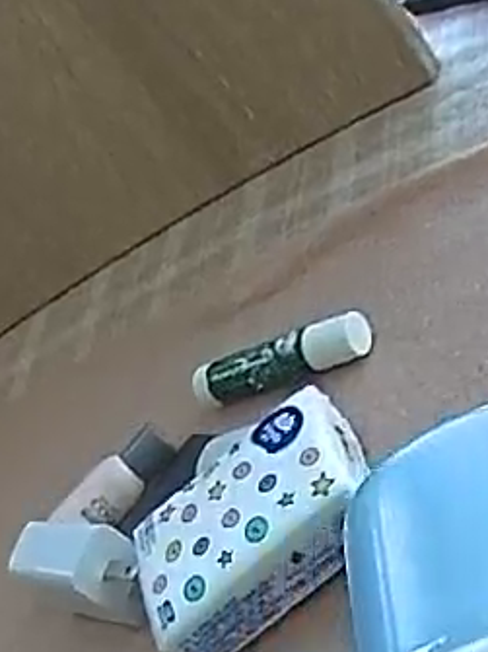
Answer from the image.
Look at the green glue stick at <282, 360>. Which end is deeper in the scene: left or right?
Left
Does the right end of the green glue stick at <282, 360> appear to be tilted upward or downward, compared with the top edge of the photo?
Up
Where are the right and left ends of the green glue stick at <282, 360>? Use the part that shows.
<371, 329> and <194, 393>
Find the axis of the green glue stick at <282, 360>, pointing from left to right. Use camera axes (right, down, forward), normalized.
(0.76, -0.29, -0.58)
